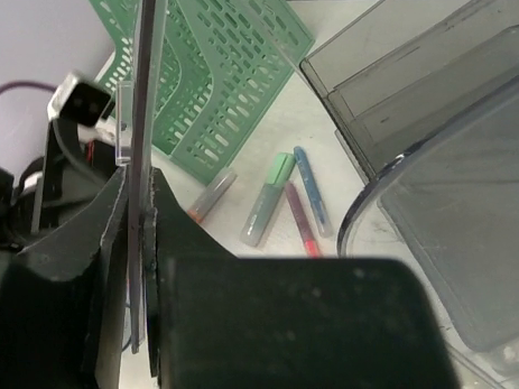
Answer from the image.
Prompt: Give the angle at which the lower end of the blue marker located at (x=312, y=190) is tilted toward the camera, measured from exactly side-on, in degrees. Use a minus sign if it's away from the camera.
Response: 32

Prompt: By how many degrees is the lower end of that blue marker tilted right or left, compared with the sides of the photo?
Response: right by 19°

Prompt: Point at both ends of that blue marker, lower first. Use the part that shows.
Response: (x=328, y=237) and (x=297, y=146)

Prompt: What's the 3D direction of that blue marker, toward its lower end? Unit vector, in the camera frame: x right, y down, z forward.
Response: [0.19, 0.82, -0.54]

